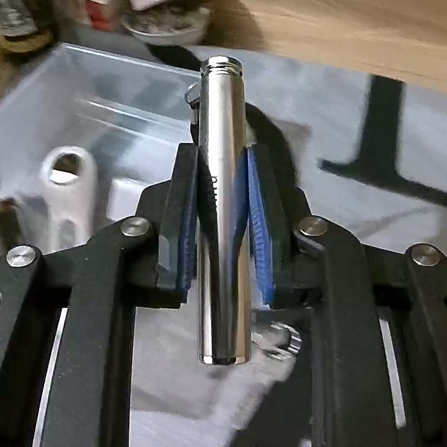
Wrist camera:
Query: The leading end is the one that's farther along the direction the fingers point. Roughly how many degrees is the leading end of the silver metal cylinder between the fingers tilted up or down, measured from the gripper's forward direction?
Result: up by 41 degrees
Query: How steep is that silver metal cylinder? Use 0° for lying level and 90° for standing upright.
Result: 19 degrees
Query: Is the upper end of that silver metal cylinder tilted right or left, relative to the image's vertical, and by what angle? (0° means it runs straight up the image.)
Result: 0 degrees
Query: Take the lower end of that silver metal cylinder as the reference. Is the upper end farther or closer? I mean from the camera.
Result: farther
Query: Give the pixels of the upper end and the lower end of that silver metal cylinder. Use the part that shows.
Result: (222, 56) and (222, 365)
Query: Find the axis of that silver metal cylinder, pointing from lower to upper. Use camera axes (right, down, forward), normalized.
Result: x=0.00, y=-0.98, z=0.17
